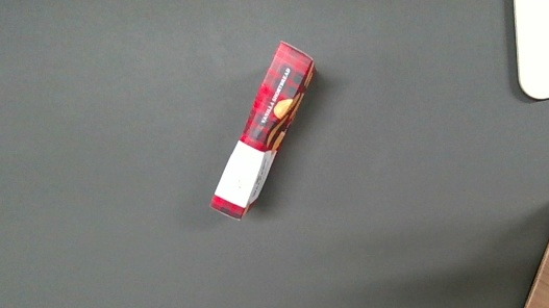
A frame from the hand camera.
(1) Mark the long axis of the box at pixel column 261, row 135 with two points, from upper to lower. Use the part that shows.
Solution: column 298, row 49 and column 227, row 215
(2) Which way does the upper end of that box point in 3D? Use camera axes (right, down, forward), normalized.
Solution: [0.42, -0.90, -0.10]
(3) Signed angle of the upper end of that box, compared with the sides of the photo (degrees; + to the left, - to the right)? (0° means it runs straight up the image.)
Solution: -23
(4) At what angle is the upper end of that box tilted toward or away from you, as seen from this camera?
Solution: 4 deg toward
